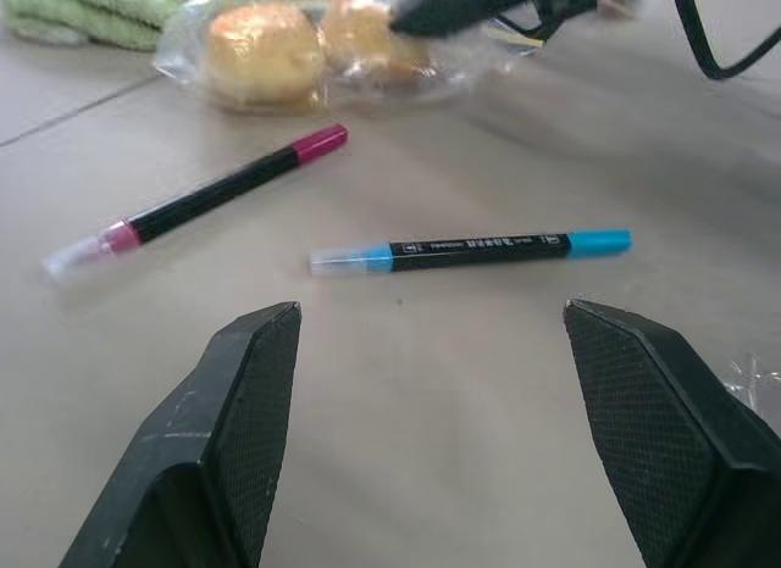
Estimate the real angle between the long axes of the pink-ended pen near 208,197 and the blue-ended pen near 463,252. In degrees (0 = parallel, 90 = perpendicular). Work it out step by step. Ends: right 347,131; left 49,272
Axis, left to right (right, down, forward): [0.72, -0.50, 0.47]
Other ends: right 631,240; left 310,264
Other axis, left to right: [0.98, -0.09, 0.17]
Result: 34 degrees.
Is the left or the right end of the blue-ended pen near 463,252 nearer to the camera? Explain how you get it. Ends: left 310,264; right 631,240
Axis, right to left (right, down, forward): [-0.98, 0.09, -0.17]
Result: Left.
